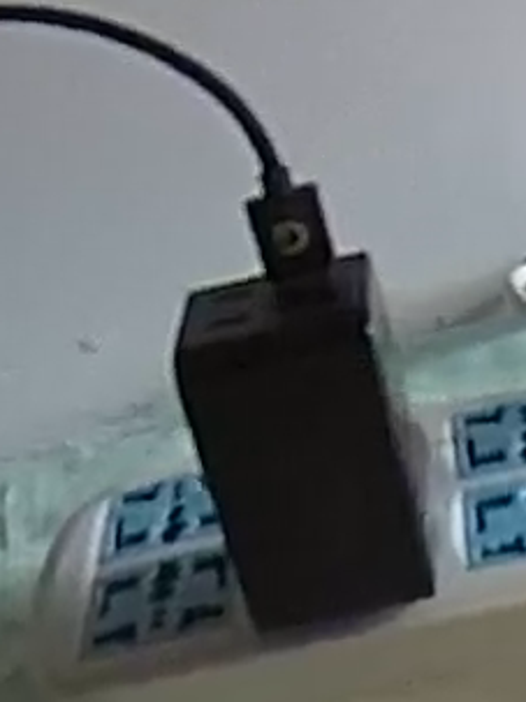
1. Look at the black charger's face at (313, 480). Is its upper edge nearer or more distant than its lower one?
Nearer
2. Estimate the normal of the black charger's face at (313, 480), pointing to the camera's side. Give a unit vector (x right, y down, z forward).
(-0.02, 0.43, -0.90)
